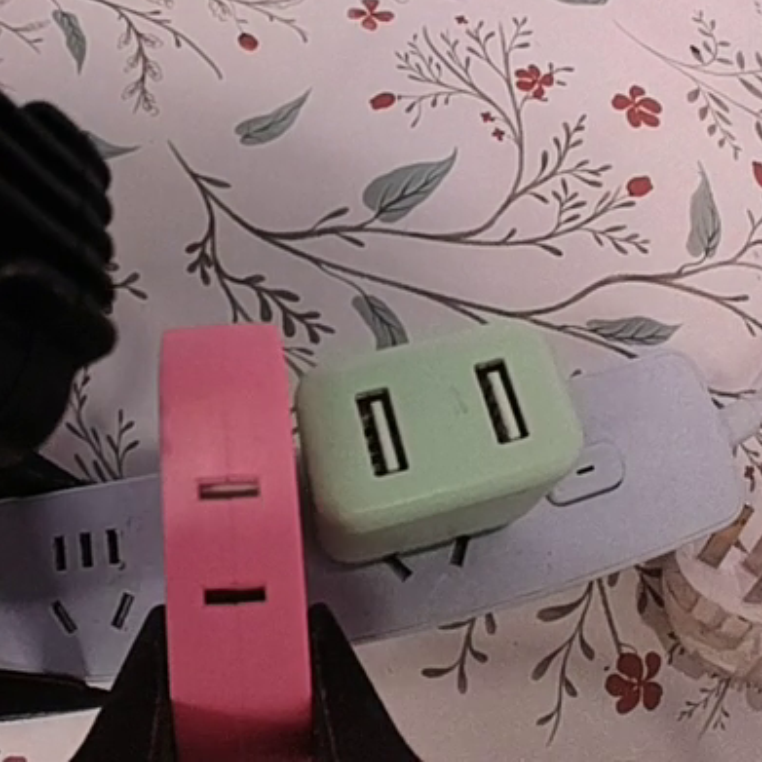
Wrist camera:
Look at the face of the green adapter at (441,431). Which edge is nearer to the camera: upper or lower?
Lower
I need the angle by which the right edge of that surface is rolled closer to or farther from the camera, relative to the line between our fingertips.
Closer by 9 degrees
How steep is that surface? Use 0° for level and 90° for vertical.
10 degrees
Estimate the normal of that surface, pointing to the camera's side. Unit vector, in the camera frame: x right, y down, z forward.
[0.02, -0.35, -0.94]
